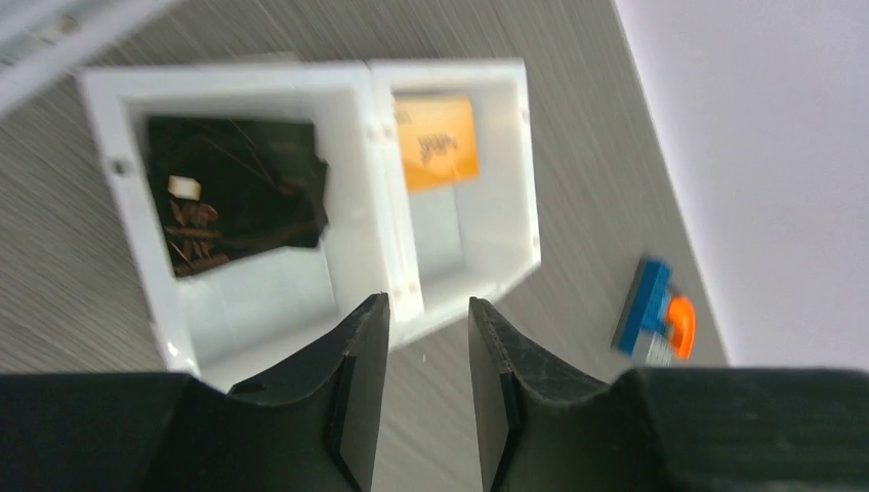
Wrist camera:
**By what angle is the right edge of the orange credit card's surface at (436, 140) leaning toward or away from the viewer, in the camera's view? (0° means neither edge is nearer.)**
away by 38 deg

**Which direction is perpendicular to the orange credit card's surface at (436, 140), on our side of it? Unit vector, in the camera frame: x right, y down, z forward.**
(0.61, 0.12, -0.79)

